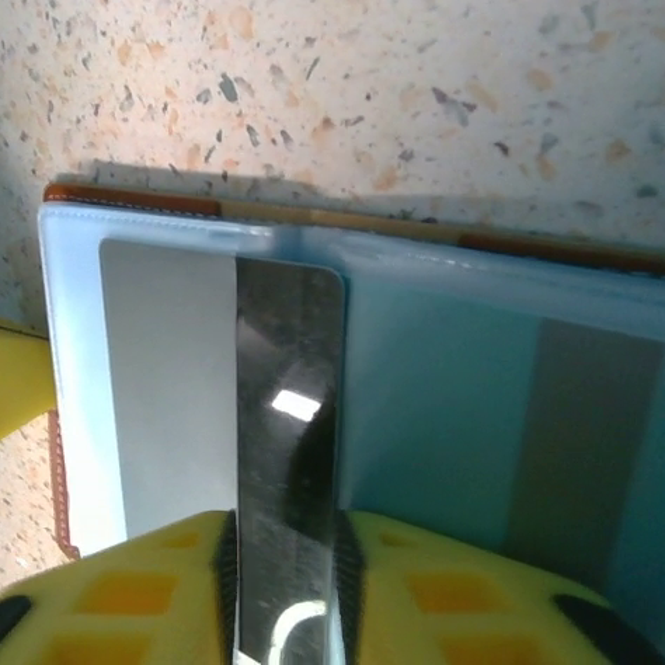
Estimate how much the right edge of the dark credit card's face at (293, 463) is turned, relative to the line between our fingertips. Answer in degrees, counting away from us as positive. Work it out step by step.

Normal (right, down, forward): (-0.46, 0.23, -0.86)
Line between the fingertips: (1.00, -0.01, 0.08)
Result: -32

